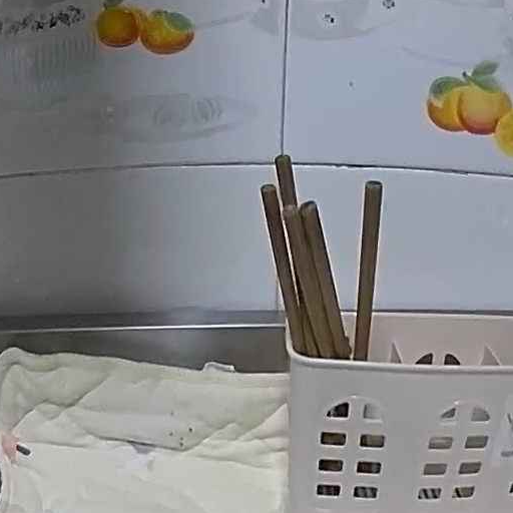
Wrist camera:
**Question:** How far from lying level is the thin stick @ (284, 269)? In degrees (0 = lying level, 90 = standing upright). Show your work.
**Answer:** Ends: upper (266, 183); lower (301, 356)
Axis, lower to upper (right, down, forward): (-0.19, -0.79, -0.59)
Up: (0.01, -0.95, -0.31)
Result: 68°

